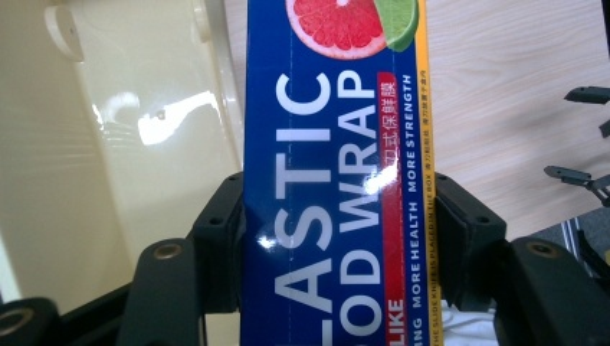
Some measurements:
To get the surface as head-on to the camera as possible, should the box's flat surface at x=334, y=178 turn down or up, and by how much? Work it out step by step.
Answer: Normal (right, down, forward): [0.02, -0.13, -0.99]
Result: Turn it down by 7°
